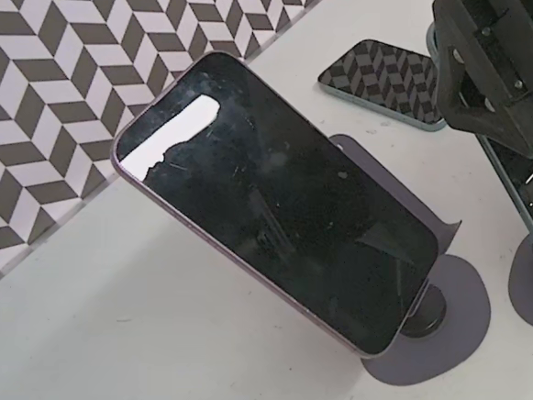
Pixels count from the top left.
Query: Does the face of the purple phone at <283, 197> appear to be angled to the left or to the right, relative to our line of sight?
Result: Right
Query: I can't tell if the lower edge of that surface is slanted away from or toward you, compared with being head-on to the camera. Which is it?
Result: Toward
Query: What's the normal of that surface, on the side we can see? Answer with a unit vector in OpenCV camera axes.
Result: (0.26, -0.21, -0.94)
